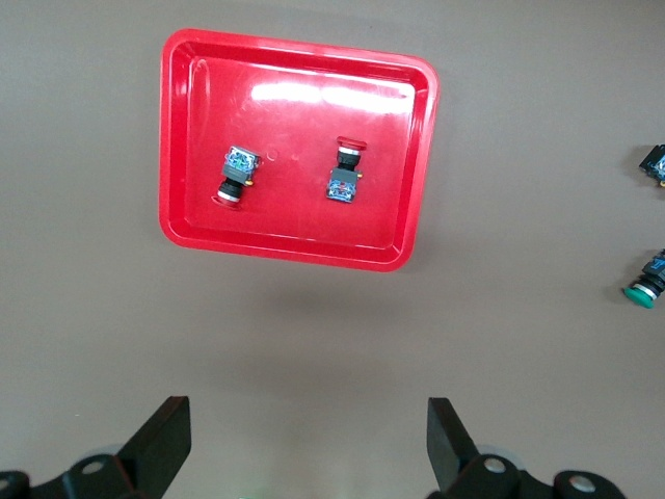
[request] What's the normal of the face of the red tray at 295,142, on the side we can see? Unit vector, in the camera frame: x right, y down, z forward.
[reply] [-0.03, 0.24, -0.97]
